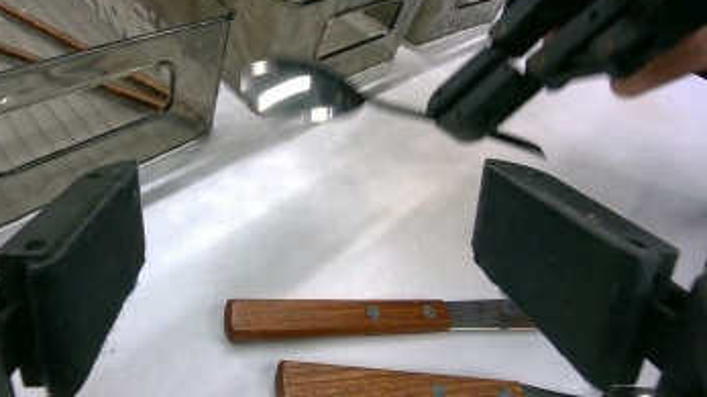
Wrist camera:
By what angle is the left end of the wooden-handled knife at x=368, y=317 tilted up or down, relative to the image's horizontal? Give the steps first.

Ends: left x=224, y=319; right x=529, y=314
Result: down by 1°

